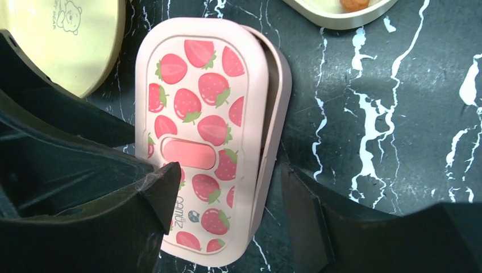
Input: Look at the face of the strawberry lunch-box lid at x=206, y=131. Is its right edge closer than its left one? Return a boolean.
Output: true
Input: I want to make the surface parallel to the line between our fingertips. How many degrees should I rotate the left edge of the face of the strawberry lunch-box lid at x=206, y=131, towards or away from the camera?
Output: turn it 19 degrees towards the camera
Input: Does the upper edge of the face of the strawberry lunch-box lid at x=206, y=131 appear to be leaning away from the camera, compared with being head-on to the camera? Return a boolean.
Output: false
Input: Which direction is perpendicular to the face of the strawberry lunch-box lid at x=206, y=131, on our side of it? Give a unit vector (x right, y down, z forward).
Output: x=-0.31, y=0.19, z=-0.93
